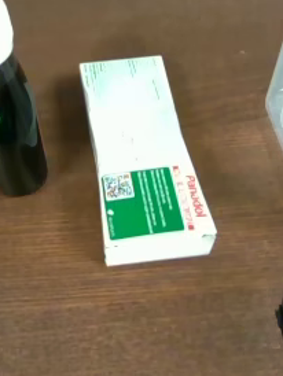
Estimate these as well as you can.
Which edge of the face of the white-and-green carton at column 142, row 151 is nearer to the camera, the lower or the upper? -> The lower edge
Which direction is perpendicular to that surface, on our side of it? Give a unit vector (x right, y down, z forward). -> x=0.03, y=-0.52, z=-0.85
